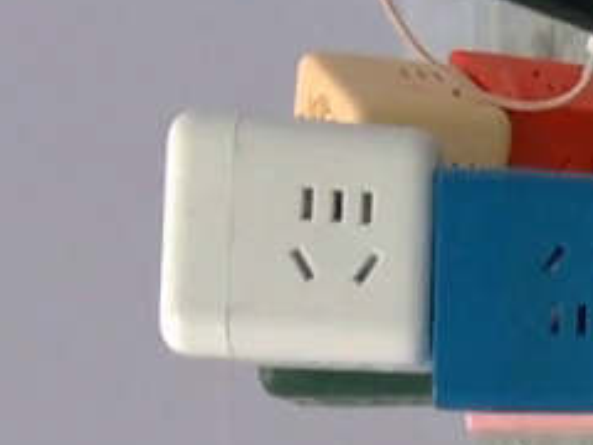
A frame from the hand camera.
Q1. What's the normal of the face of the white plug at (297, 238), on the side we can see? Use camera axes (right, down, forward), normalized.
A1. [-0.32, -0.14, -0.94]

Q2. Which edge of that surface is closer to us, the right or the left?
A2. the right edge

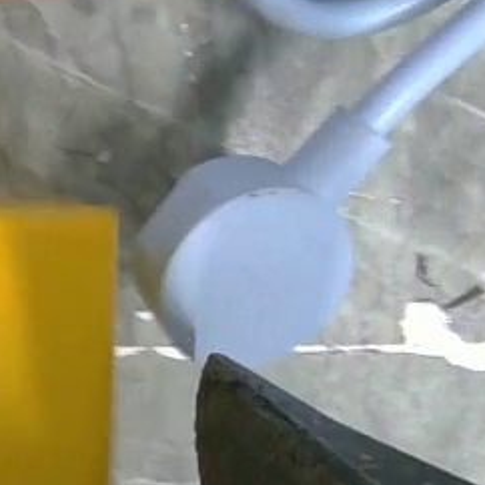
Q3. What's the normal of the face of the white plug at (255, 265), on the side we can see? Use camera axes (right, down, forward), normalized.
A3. [0.35, 0.34, -0.87]

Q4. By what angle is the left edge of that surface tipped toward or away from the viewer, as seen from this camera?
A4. toward the viewer by 23°

